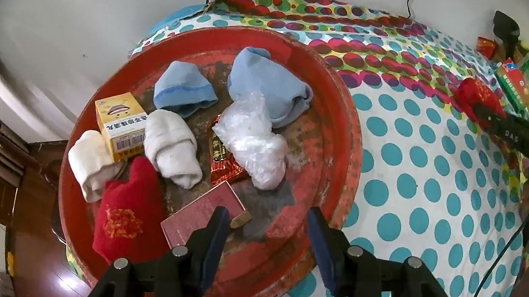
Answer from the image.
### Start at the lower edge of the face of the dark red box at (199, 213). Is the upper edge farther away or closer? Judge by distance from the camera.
farther away

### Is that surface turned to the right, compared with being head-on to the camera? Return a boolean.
false

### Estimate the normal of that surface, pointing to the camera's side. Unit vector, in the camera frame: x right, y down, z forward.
(-0.08, -0.47, -0.88)

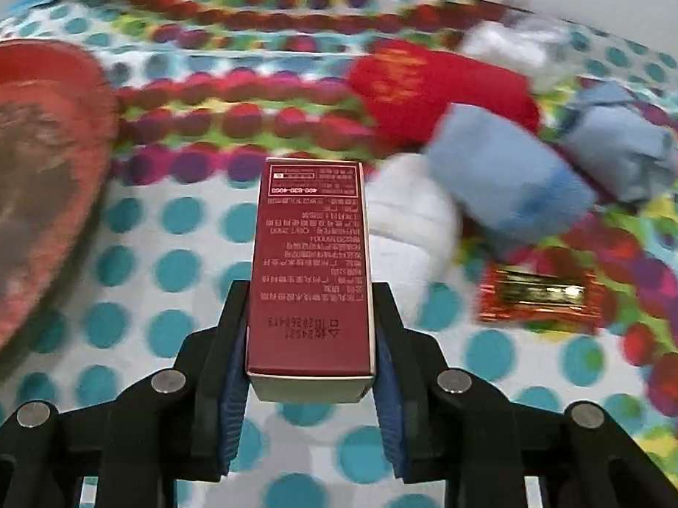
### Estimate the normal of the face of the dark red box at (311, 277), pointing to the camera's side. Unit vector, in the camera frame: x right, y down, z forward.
(0.05, -0.49, -0.87)

